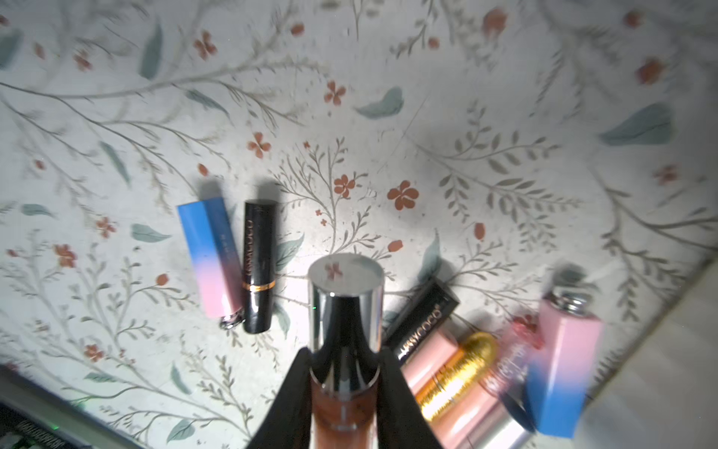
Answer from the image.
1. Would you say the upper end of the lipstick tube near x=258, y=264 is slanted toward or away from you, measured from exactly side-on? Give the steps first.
Ends: upper x=259, y=199; lower x=258, y=333
Axis, lower to upper (right, down, forward): [0.09, -0.97, -0.21]
Result: Toward
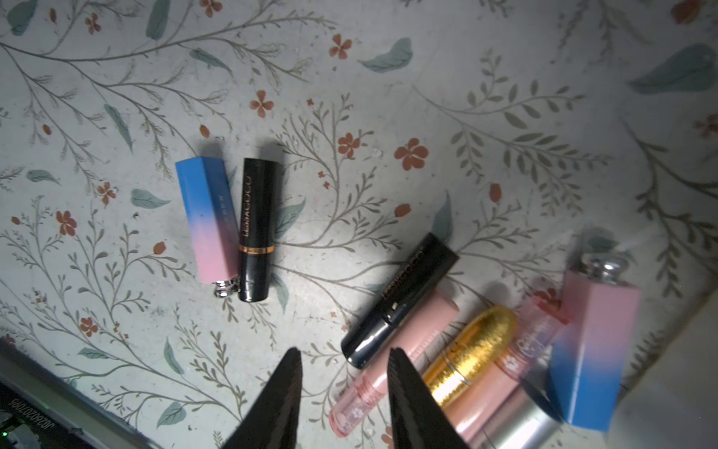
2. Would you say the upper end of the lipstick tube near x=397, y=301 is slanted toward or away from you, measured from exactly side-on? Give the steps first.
Ends: upper x=444, y=244; lower x=348, y=361
Axis, lower to upper (right, down, forward): [0.60, -0.78, -0.18]
Result: Toward
